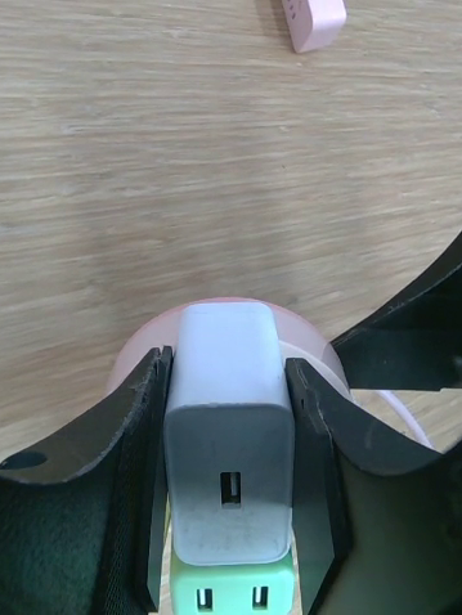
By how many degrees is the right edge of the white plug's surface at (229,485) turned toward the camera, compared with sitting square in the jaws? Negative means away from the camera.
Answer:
-2
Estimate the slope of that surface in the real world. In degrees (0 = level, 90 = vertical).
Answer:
37°.
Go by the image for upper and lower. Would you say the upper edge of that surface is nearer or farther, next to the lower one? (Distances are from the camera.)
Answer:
Nearer.
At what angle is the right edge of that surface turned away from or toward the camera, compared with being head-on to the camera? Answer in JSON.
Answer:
{"direction": "away", "degrees": 2}
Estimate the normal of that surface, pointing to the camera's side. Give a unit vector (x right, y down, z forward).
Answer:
[0.02, 0.33, -0.94]
